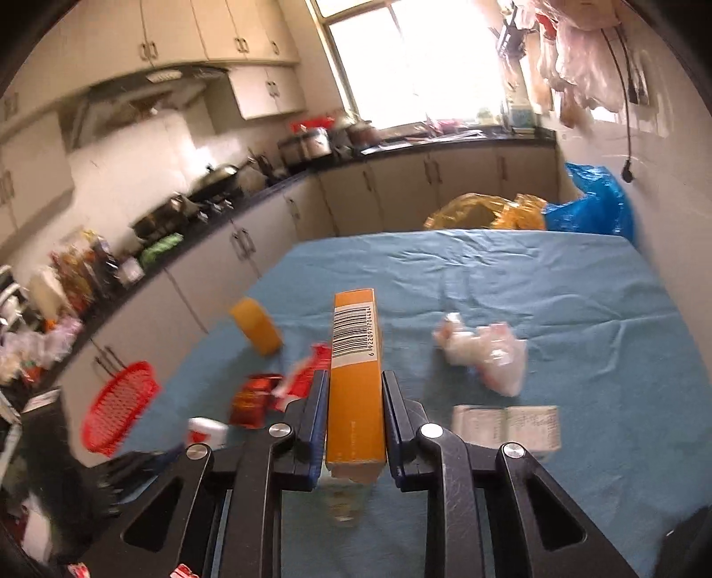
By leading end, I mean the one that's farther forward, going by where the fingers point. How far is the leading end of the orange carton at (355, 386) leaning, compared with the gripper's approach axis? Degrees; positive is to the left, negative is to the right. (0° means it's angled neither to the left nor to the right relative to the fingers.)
-1
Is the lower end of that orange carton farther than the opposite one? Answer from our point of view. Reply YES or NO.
NO
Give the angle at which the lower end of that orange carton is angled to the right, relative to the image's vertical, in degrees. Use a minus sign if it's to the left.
0
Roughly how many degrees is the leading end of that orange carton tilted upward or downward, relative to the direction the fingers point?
26 deg up
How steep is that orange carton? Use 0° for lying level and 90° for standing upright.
4 deg
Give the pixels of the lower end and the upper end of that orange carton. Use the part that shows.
(354, 482) and (355, 288)
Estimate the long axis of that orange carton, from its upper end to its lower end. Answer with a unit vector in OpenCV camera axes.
x=0.00, y=0.60, z=-0.80
